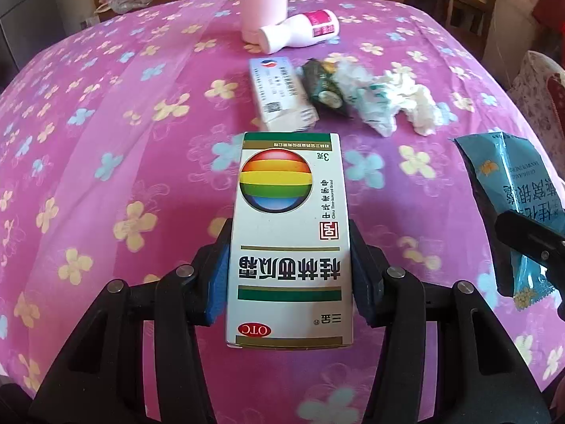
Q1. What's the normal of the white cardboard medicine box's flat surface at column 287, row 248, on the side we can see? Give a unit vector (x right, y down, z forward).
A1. [-0.01, -0.35, -0.94]

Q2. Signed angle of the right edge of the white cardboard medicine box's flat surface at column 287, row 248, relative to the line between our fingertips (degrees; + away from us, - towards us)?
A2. 0

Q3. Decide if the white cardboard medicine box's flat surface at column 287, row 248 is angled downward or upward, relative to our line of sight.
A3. up

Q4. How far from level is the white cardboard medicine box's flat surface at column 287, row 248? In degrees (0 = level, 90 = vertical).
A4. 5 degrees

